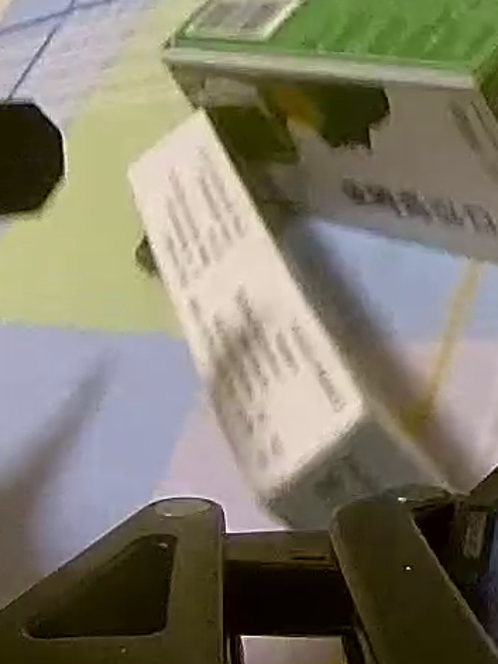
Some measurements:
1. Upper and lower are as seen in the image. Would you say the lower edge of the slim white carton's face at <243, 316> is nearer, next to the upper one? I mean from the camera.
Yep
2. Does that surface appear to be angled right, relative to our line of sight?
Nope
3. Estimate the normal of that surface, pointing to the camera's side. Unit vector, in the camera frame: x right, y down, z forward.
[-0.59, -0.56, -0.59]
